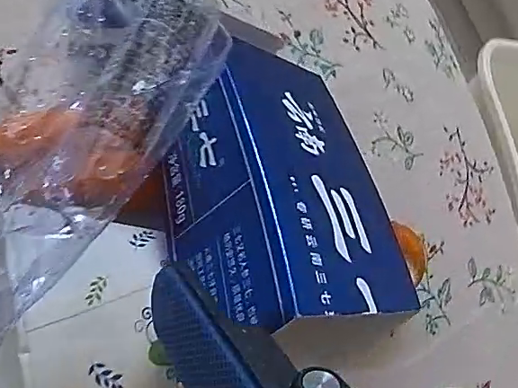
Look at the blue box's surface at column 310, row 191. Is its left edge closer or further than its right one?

Closer.

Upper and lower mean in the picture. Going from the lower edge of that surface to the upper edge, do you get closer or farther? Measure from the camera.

Farther.

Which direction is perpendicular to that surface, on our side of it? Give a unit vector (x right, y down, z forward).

x=0.59, y=-0.59, z=-0.55

